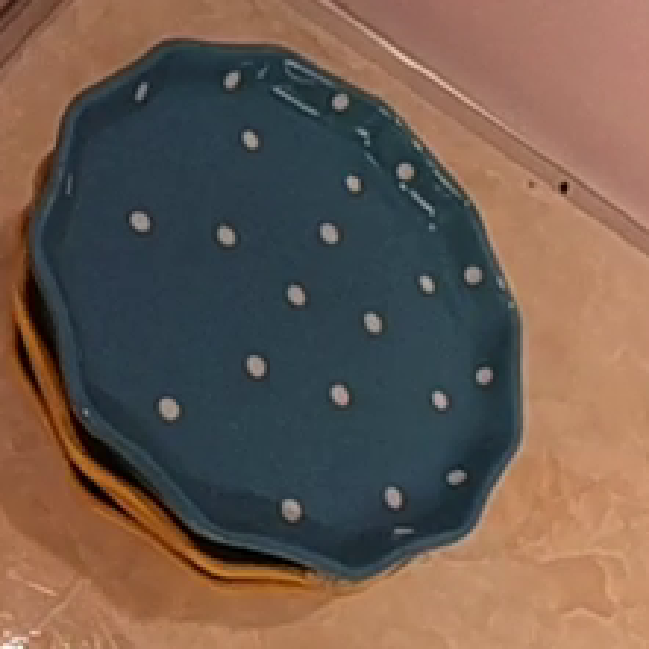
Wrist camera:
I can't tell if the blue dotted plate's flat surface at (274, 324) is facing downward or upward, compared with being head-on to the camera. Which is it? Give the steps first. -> Normal (right, down, forward): (0.57, -0.36, -0.74)
Result: Up
